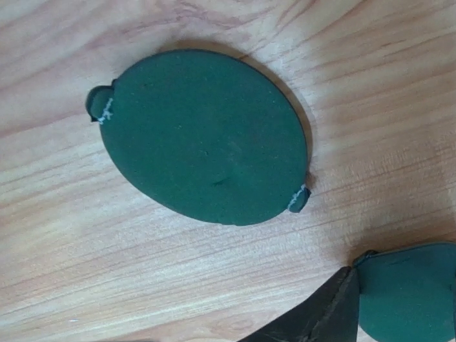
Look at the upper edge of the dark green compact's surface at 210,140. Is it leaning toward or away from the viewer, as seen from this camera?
Toward
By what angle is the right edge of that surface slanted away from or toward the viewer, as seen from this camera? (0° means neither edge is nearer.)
Toward by 20°
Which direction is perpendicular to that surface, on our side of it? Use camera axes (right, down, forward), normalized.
(-0.28, 0.44, -0.85)
